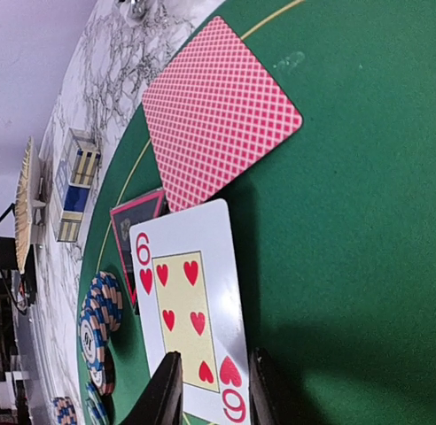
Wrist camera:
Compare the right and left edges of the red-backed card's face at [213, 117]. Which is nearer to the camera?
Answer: right
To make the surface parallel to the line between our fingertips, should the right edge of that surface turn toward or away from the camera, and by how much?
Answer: turn it 40 deg away from the camera
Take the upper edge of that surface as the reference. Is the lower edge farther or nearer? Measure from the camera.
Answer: nearer
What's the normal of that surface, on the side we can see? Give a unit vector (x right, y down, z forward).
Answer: (-0.63, -0.20, -0.75)
